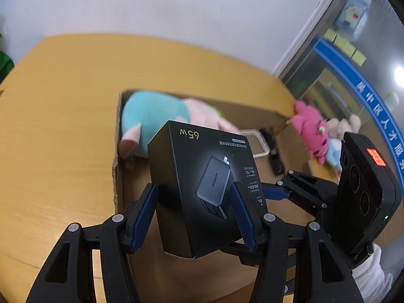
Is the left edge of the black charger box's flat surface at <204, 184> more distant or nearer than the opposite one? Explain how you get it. Normal (right, down, forward): (0.56, -0.36, -0.74)
Result: Nearer
